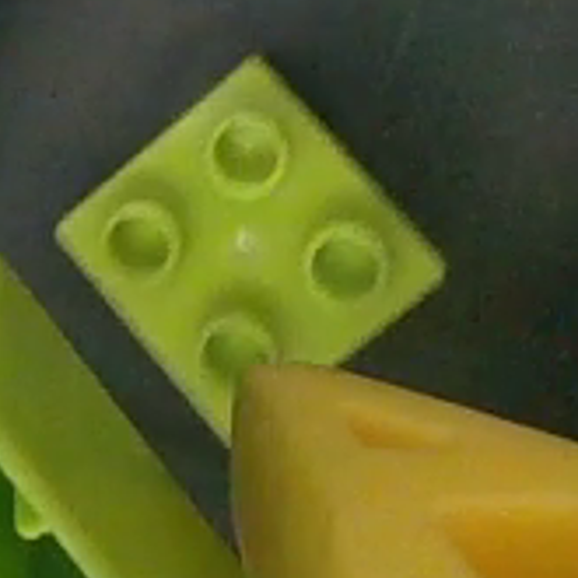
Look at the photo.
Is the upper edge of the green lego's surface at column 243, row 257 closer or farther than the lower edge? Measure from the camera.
closer
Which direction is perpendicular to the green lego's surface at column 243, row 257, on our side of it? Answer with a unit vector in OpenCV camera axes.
x=-0.03, y=0.18, z=-0.98
